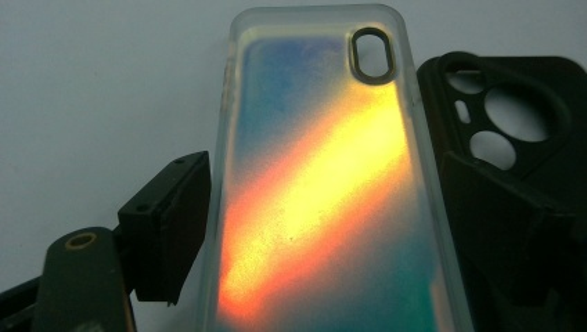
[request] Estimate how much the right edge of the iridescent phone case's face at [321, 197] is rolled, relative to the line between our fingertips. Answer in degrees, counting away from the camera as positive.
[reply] -3
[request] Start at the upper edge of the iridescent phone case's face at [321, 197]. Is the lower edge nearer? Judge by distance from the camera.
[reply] Yes
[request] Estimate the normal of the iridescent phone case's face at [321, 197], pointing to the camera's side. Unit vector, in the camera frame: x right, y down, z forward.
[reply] (-0.05, -0.35, -0.93)
